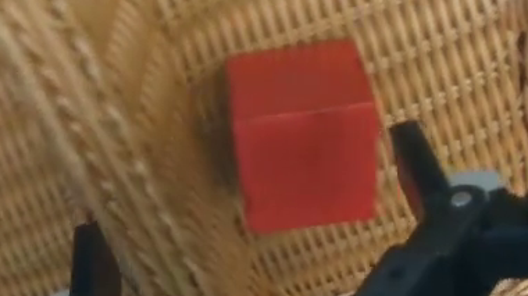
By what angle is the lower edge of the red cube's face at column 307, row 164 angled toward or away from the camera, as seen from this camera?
away by 35°

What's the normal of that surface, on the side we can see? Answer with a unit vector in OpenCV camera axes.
[0.08, 0.55, -0.83]

